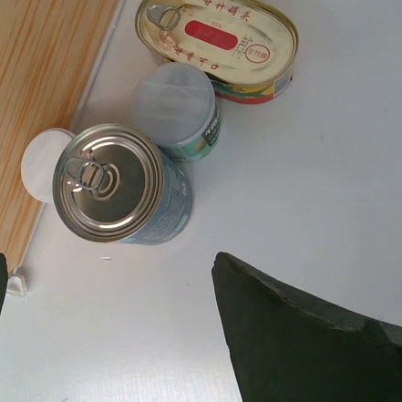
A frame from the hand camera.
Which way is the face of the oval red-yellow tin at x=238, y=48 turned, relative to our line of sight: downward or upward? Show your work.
Normal (right, down, forward): (-0.21, -0.12, -0.97)
Result: upward
